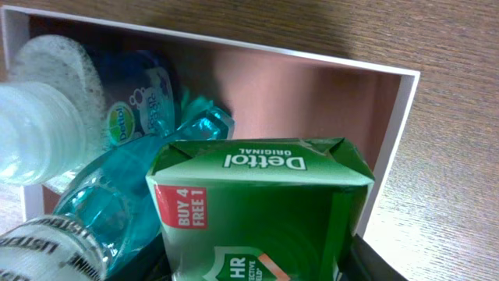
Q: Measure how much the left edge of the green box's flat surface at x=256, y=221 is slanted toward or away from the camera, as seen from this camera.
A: 2 degrees toward the camera.
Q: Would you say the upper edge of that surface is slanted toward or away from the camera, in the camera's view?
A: Toward the camera.
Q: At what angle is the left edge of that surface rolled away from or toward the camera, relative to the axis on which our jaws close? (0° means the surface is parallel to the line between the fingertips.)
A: 1 degree toward the camera.
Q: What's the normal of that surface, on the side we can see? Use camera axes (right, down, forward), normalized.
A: x=0.01, y=0.40, z=-0.92
